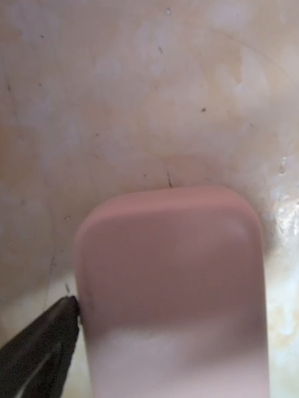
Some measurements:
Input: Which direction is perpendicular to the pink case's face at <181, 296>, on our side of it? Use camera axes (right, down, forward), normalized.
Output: x=-0.09, y=0.24, z=-0.97
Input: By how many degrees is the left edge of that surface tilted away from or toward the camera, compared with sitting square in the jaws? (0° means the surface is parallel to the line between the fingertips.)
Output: Toward the camera by 6 degrees
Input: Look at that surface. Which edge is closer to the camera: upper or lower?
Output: The upper edge
